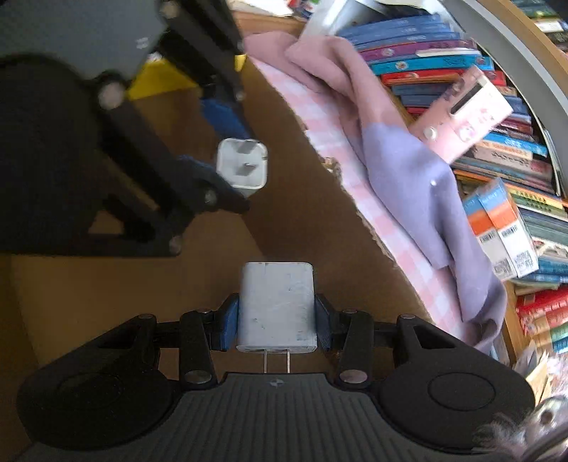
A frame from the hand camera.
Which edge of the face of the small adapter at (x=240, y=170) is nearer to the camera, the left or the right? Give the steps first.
Normal (right, down, forward): x=0.31, y=0.00, z=-0.95
Result: Left.
